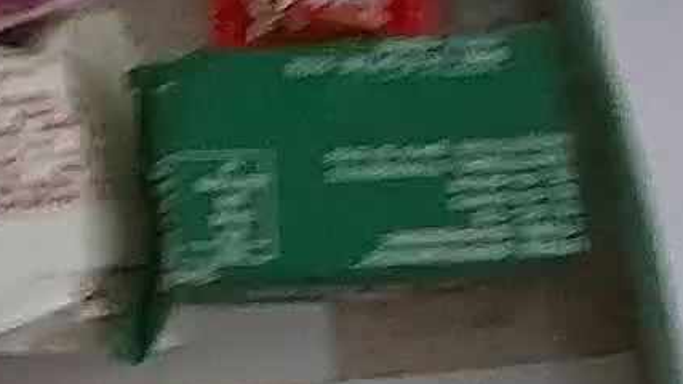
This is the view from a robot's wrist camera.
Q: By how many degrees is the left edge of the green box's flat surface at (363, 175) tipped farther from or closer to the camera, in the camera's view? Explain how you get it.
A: Normal (right, down, forward): x=0.07, y=-0.31, z=-0.95
Result: 5° closer.
